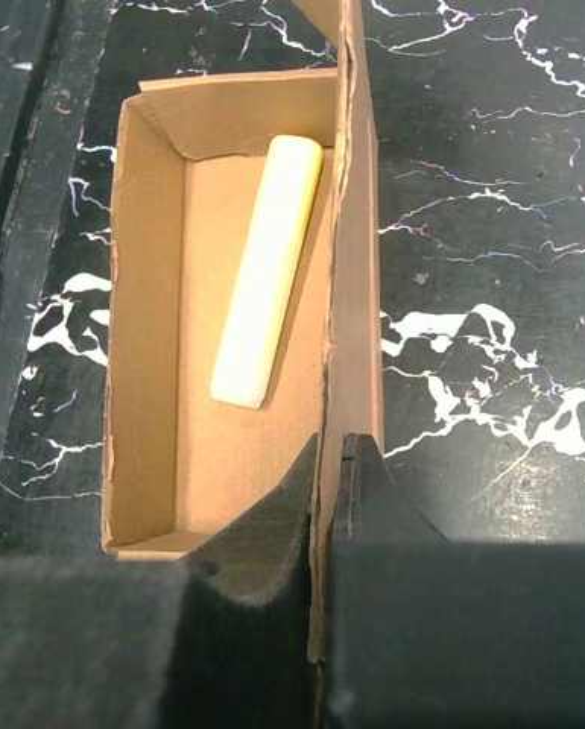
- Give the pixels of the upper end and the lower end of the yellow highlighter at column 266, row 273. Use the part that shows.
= column 301, row 136 and column 233, row 404
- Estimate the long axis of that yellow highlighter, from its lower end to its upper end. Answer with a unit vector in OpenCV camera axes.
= x=0.24, y=-0.97, z=0.06
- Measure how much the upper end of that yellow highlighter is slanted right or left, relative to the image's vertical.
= 14 degrees right
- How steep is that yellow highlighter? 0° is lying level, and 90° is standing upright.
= 4 degrees
